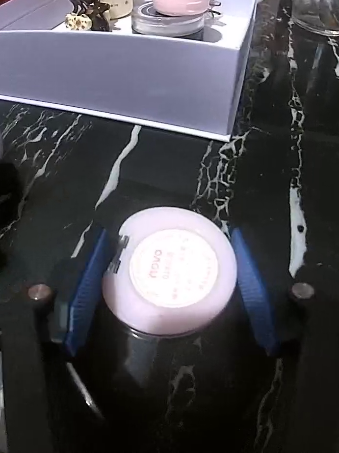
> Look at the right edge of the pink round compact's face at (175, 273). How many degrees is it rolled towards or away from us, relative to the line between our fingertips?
0 degrees
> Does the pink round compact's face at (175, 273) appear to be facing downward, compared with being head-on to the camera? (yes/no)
no
